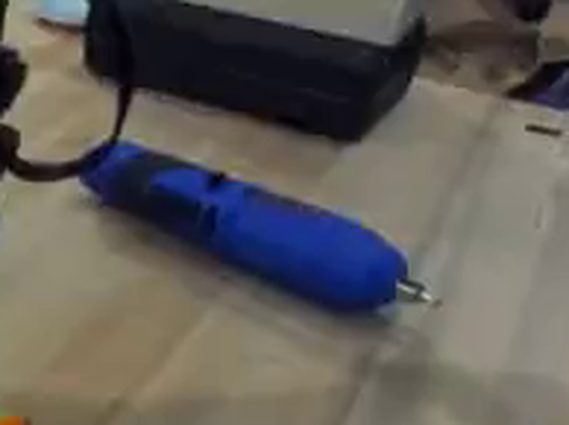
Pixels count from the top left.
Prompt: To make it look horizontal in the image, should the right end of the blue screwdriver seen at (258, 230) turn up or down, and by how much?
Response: turn it up by 23 degrees

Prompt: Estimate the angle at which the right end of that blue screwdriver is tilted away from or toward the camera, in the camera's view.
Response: toward the camera by 27 degrees

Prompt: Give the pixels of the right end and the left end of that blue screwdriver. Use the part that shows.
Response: (434, 303) and (90, 159)

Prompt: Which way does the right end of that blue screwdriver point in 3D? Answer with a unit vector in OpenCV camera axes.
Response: x=0.83, y=0.35, z=-0.43

